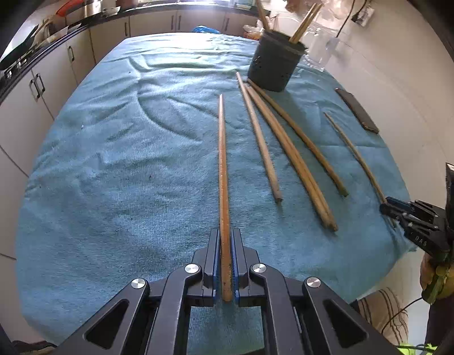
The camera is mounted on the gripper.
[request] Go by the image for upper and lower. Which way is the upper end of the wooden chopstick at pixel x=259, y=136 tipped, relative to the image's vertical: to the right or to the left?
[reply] to the left
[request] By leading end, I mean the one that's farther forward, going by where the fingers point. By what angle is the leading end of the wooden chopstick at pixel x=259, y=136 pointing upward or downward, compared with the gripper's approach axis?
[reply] 48° upward
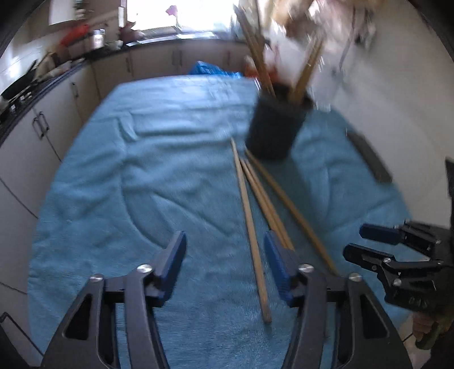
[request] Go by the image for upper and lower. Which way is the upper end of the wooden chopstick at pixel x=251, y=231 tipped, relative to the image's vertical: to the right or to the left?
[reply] to the left
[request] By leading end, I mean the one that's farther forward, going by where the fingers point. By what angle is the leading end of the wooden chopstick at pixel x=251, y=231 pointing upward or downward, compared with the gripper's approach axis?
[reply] 39° upward
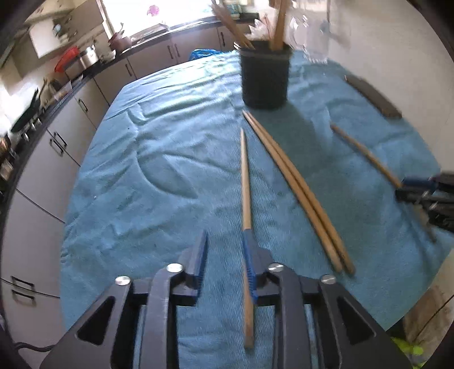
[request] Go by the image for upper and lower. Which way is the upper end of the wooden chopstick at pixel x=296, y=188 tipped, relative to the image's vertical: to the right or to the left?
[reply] to the left
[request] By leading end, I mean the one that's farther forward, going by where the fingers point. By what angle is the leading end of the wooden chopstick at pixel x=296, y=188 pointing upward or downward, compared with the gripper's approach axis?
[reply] 40° upward
